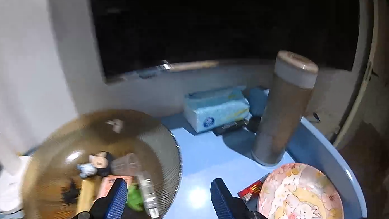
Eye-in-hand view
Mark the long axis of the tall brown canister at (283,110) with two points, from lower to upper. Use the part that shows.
(262,165) and (296,54)
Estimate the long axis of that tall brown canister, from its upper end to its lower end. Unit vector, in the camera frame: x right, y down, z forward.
(0.02, 0.83, 0.56)
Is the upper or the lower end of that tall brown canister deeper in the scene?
Lower
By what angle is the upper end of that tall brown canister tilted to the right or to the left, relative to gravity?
2 degrees left
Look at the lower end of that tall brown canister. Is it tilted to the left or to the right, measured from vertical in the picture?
Left
